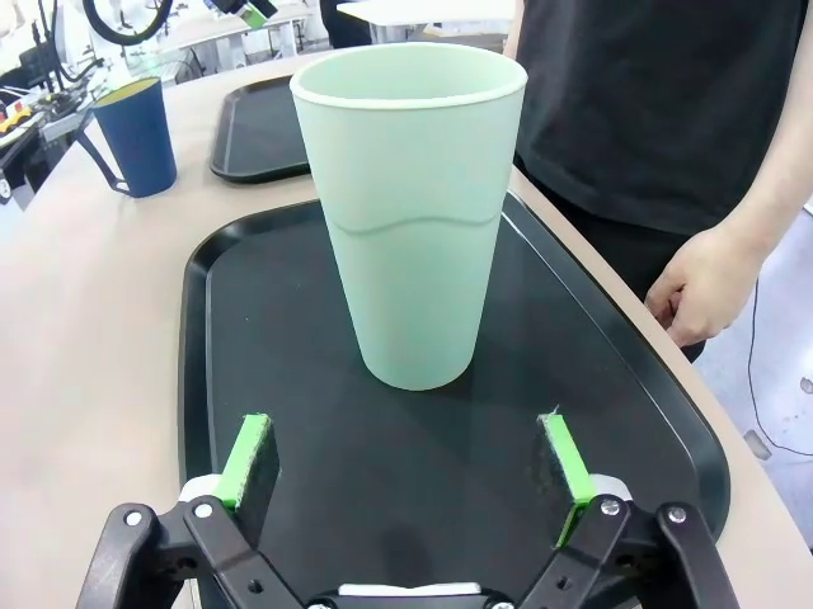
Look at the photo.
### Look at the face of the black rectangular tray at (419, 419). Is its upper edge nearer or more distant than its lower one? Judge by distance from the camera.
More distant.

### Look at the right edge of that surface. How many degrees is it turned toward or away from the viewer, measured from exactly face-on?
Toward the viewer by 2°.

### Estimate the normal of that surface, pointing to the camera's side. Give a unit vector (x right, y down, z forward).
(-0.05, -0.71, -0.71)

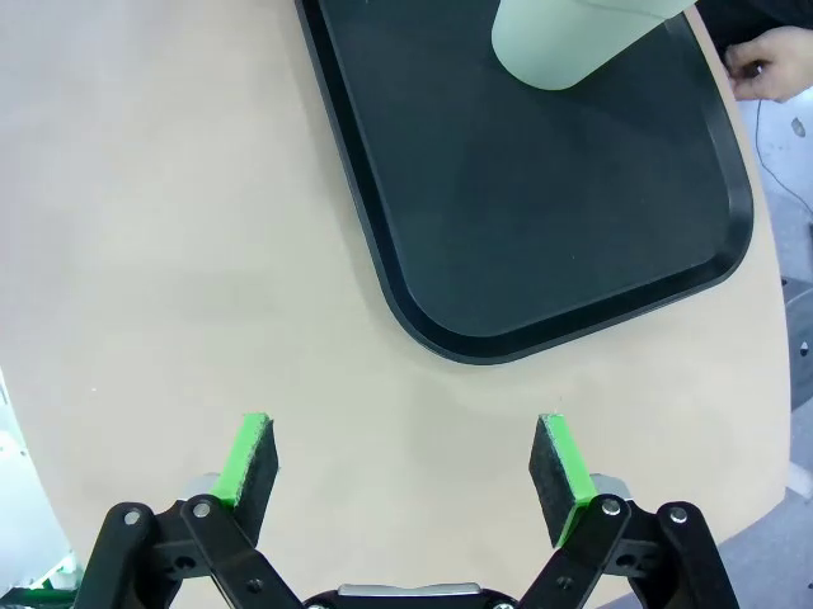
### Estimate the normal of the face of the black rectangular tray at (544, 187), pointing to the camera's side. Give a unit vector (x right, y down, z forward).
(0.03, 0.06, -1.00)

